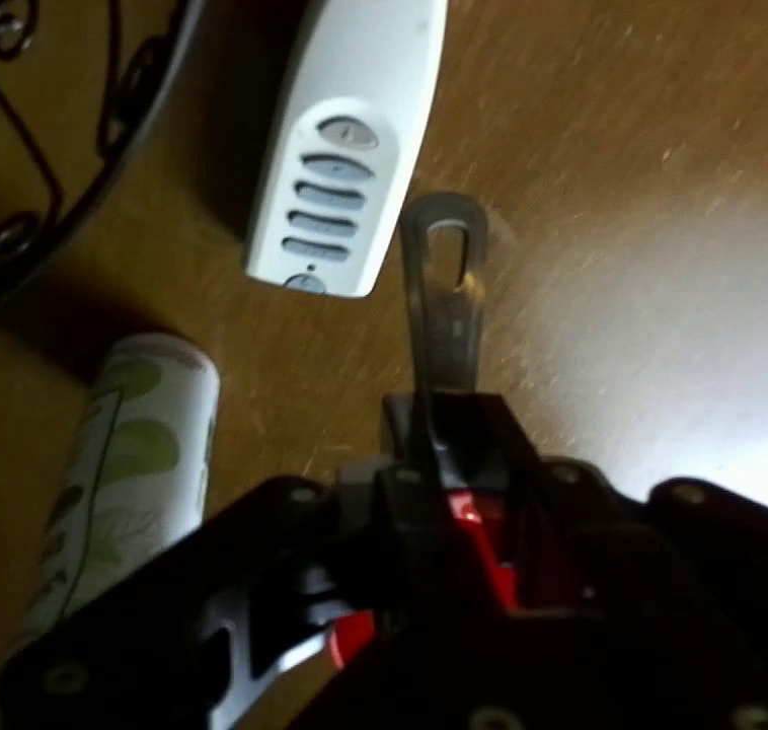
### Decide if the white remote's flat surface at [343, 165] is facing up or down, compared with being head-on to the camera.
Down.

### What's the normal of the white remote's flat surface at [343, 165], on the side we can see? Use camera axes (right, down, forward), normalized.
[0.01, 0.69, -0.73]

